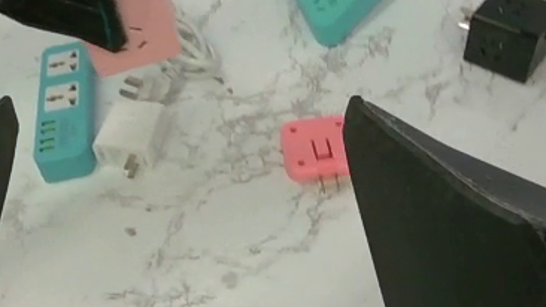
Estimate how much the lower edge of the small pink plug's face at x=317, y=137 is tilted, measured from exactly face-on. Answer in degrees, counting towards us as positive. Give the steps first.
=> Normal (right, down, forward): x=-0.04, y=-0.57, z=-0.82
Result: 36
